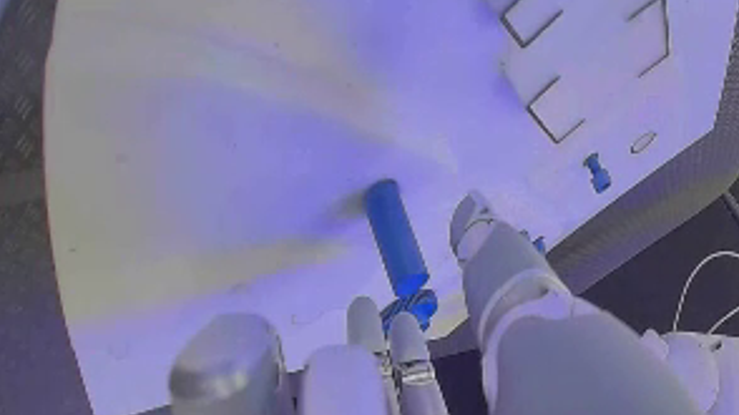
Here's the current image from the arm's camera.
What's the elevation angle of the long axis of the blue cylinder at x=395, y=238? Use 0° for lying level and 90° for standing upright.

88 degrees

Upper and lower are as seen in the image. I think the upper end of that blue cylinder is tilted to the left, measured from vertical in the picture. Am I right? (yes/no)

yes

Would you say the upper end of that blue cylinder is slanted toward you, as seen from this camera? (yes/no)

no

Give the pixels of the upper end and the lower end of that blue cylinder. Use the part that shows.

x=376, y=183 and x=414, y=292

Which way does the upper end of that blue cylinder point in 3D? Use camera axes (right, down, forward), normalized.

x=-0.31, y=-0.75, z=0.59

